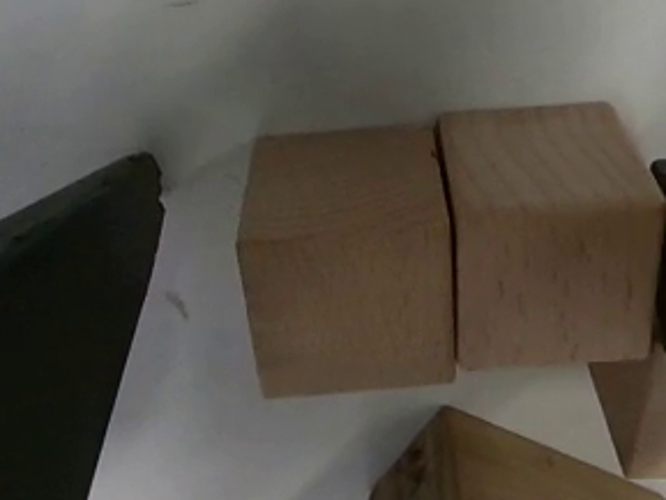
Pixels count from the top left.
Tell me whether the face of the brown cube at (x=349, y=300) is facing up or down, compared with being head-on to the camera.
down
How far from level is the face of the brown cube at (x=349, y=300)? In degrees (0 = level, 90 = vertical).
5°
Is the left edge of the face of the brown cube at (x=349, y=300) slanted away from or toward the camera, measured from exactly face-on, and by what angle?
away from the camera by 2°
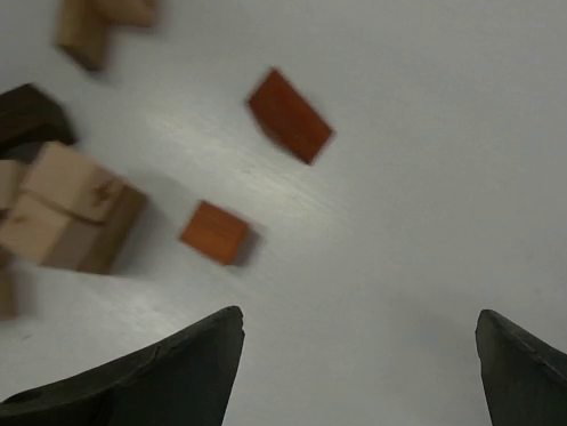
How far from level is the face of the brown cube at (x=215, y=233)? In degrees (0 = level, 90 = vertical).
1°
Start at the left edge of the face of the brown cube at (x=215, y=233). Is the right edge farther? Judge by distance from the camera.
nope
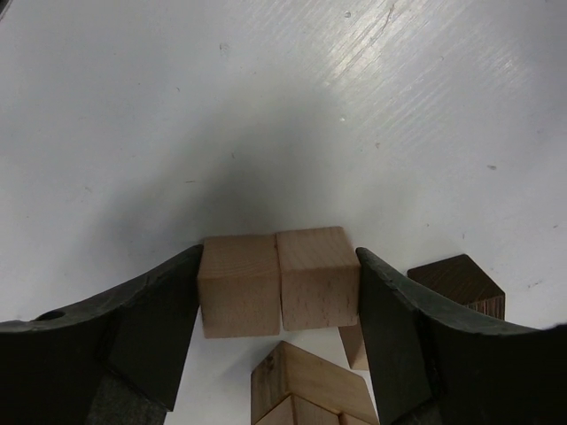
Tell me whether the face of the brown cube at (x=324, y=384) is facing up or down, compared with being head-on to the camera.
up
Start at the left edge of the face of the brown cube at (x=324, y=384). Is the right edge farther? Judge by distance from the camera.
yep
